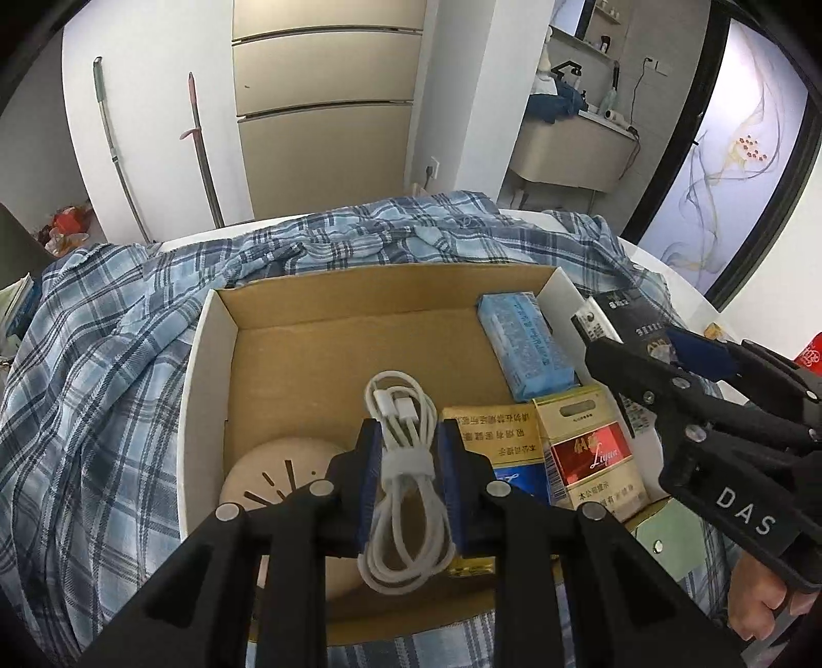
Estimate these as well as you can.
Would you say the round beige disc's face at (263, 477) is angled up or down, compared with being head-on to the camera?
up
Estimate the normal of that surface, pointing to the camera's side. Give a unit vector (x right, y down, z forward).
x=0.26, y=-0.62, z=-0.74
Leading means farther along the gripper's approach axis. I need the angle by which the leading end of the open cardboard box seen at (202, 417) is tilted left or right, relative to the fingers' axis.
left by 15°
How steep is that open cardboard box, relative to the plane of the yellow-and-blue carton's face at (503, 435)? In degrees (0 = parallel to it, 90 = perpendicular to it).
5°
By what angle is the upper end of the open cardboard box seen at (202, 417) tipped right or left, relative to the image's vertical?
right by 7°
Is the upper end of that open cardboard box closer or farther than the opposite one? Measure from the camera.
farther
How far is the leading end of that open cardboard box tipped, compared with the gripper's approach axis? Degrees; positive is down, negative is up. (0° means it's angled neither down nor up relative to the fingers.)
-36
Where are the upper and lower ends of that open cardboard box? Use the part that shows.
(228, 296) and (197, 540)
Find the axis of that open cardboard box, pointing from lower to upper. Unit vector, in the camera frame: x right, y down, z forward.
x=-0.21, y=-0.74, z=0.64
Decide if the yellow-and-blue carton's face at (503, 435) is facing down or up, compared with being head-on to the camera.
up
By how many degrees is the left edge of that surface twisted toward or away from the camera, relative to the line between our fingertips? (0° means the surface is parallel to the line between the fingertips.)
toward the camera by 3°
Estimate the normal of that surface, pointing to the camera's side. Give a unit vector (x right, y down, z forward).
x=0.07, y=-0.60, z=-0.80
